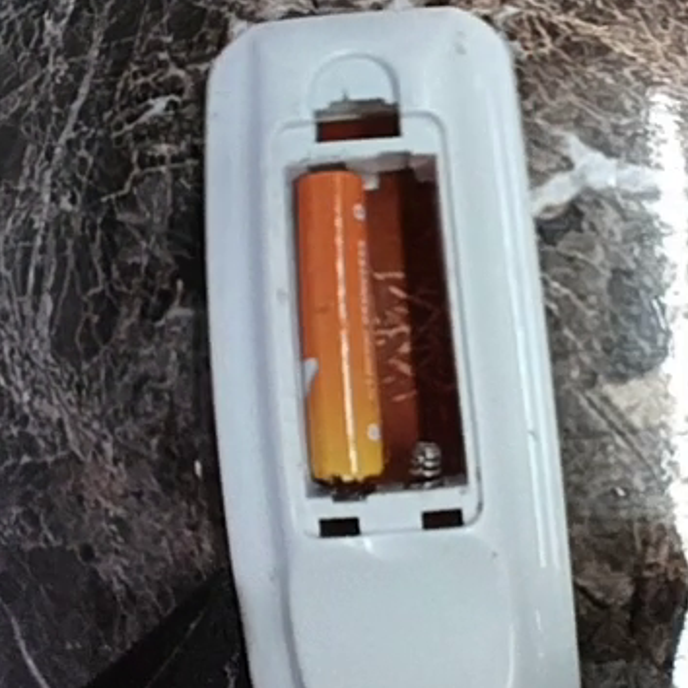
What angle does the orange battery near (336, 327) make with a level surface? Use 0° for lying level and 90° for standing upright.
1 degree
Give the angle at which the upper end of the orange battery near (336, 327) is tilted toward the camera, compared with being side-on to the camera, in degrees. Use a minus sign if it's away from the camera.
-7
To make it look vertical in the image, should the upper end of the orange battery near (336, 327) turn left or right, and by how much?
turn it 3 degrees right
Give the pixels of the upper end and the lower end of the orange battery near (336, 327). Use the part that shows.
(329, 171) and (348, 483)
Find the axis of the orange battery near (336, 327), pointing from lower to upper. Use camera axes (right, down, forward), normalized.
x=-0.06, y=-0.99, z=0.09
